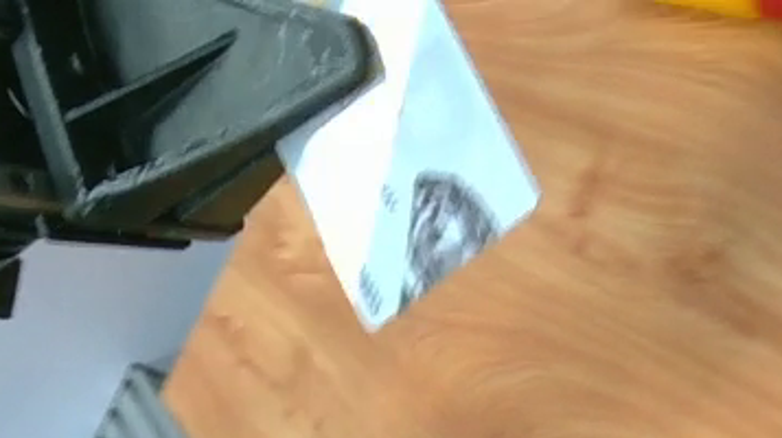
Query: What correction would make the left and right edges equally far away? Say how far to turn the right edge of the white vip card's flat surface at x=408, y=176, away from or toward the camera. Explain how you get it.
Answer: Normal (right, down, forward): (-0.53, -0.08, -0.84)
Result: turn it 31 degrees away from the camera
